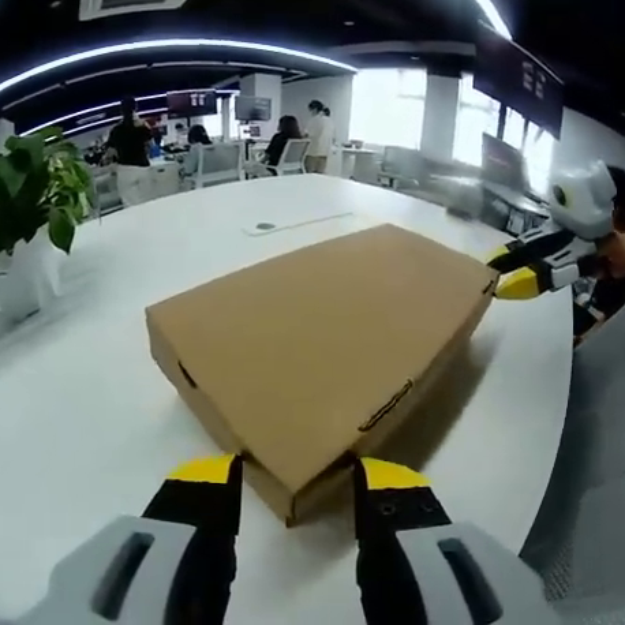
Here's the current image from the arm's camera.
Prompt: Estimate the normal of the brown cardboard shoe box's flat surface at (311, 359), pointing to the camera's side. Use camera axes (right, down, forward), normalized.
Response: x=0.07, y=-0.80, z=-0.60

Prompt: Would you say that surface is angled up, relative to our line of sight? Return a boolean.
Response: true

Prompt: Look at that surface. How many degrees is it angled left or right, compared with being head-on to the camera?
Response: 6° right

